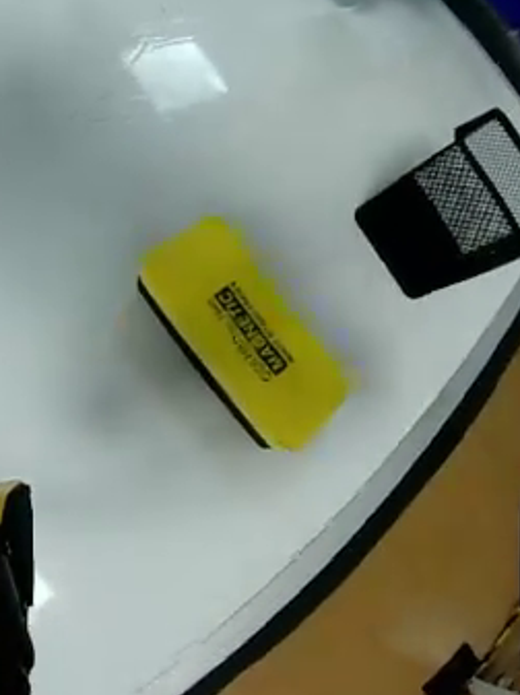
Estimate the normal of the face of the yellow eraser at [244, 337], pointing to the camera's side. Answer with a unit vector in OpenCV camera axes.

x=0.37, y=-0.17, z=-0.91

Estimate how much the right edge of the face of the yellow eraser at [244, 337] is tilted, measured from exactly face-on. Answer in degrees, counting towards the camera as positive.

-20

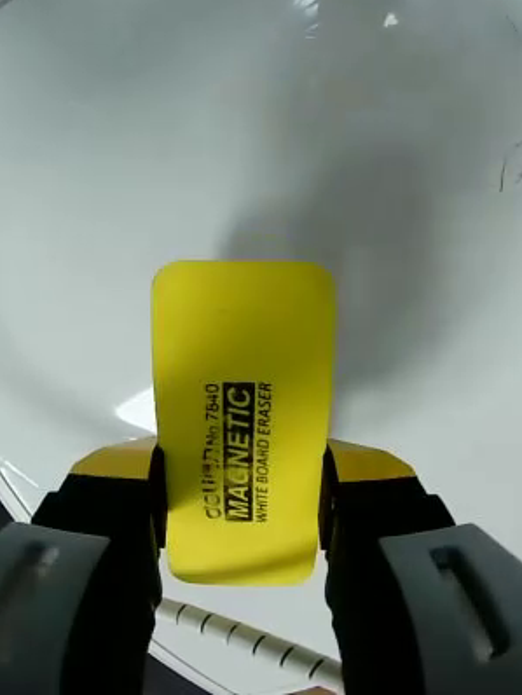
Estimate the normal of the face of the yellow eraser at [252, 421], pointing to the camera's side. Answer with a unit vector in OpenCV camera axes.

x=0.06, y=0.13, z=-0.99

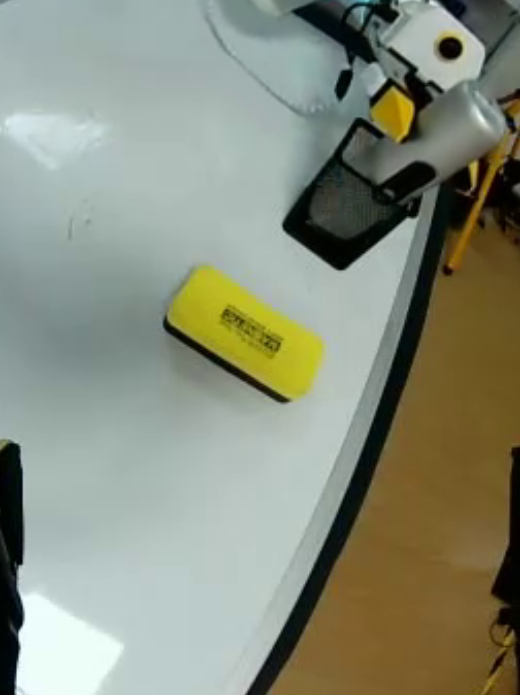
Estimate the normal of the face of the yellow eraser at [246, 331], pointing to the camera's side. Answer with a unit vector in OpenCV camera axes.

x=0.39, y=-0.25, z=-0.89

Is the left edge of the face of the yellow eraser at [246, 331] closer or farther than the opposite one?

closer

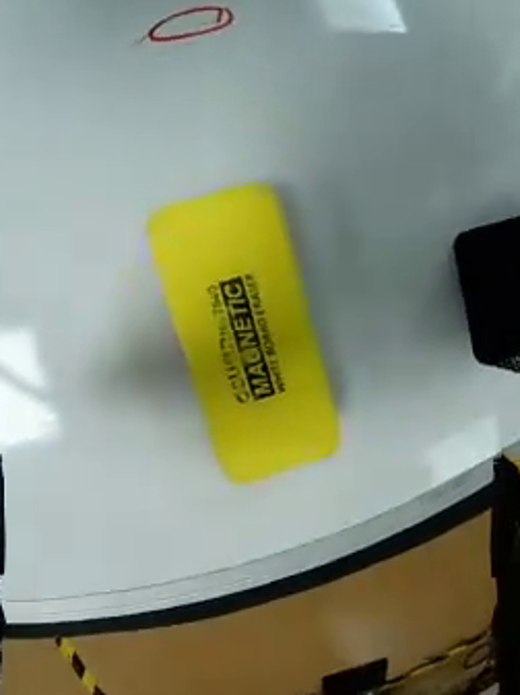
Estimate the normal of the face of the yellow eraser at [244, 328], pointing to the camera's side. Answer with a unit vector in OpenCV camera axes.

x=0.17, y=0.11, z=-0.98

